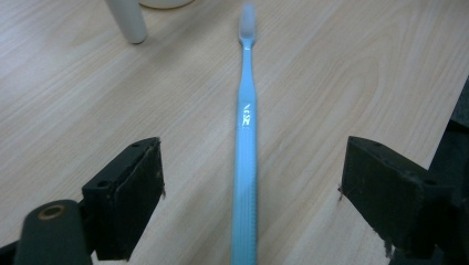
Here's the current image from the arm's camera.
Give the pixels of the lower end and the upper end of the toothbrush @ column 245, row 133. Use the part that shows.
column 243, row 264 and column 248, row 2
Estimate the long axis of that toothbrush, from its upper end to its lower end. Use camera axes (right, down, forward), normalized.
[-0.04, 0.90, -0.43]
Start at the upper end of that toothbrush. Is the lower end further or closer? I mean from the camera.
closer
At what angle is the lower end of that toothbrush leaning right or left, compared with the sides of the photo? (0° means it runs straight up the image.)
1 degree left
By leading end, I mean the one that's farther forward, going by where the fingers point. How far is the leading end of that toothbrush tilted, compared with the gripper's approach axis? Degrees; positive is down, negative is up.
-47
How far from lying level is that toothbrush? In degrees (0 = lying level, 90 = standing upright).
0 degrees
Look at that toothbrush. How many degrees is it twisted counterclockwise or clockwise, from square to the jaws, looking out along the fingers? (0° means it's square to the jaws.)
3 degrees clockwise
